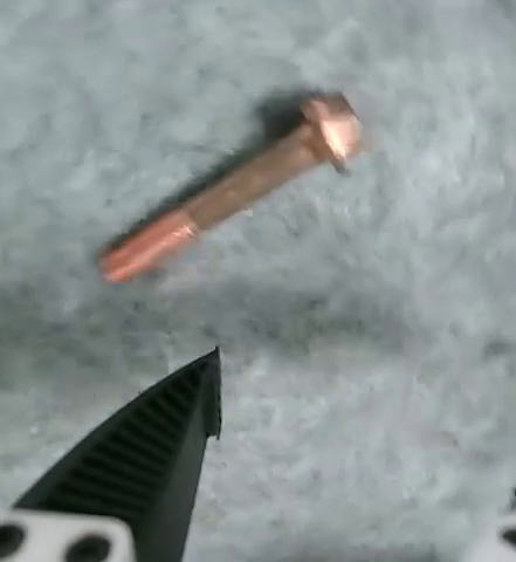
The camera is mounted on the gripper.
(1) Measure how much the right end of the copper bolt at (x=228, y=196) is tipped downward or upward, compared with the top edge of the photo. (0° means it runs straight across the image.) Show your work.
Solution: Ends: right (x=356, y=116); left (x=103, y=274)
Result: 32 degrees upward
